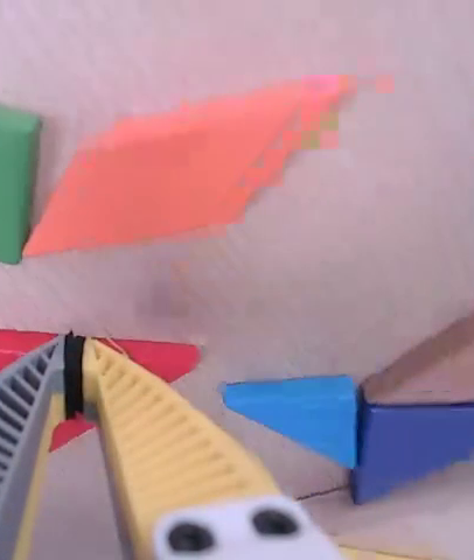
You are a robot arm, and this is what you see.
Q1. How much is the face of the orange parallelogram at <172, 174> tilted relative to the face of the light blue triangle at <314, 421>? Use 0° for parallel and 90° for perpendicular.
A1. 2 degrees

